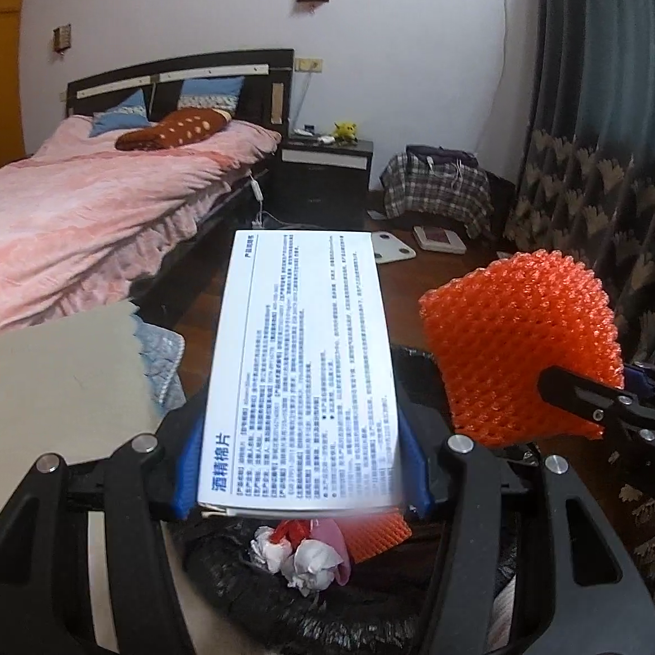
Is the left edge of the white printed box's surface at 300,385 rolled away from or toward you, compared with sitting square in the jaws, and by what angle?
2 degrees toward me.

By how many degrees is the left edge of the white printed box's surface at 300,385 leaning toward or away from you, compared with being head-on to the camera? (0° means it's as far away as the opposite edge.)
3 degrees toward me.

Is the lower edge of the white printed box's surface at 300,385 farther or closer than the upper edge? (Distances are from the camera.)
Closer.

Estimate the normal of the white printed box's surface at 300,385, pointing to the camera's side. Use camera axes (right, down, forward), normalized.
(0.11, -0.53, -0.84)

